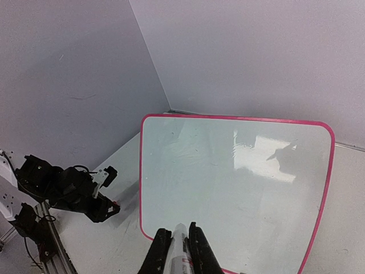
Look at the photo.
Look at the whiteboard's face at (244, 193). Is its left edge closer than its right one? No
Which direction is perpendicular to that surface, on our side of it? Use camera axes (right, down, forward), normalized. [-0.55, 0.05, -0.83]
